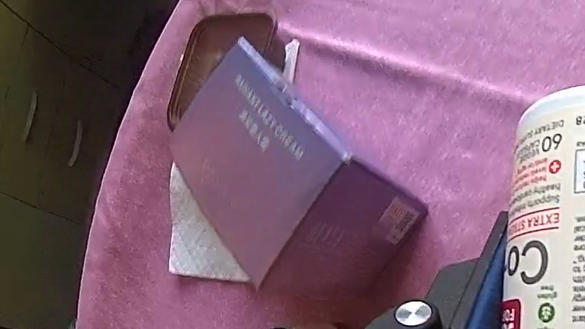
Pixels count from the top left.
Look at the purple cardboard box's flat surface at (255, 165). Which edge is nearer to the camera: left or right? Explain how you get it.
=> Normal (right, down, forward): x=-0.57, y=-0.24, z=-0.79
Result: the right edge
